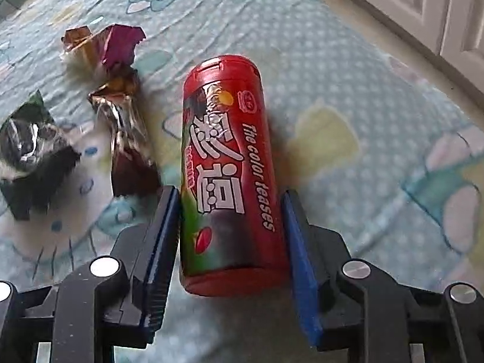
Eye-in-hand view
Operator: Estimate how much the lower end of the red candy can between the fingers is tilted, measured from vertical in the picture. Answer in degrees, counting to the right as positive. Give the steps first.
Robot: Ends: lower column 237, row 295; upper column 220, row 55
Result: 4
